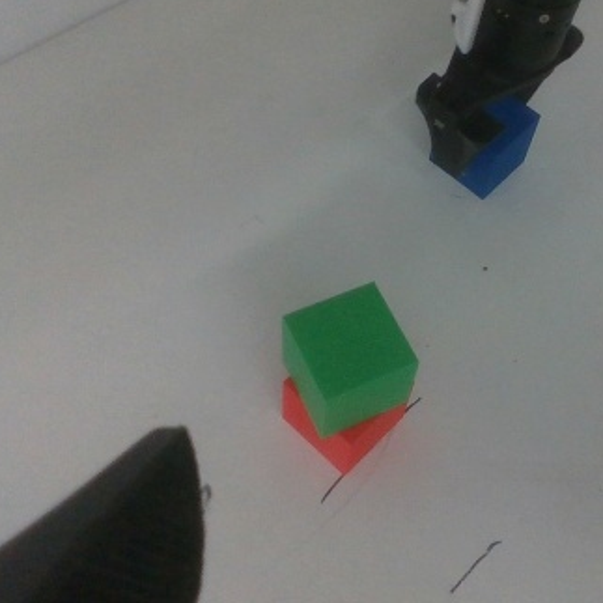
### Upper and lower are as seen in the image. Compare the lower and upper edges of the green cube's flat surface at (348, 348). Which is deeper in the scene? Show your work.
Normal (right, down, forward): [0.01, -0.42, -0.91]
Result: Upper

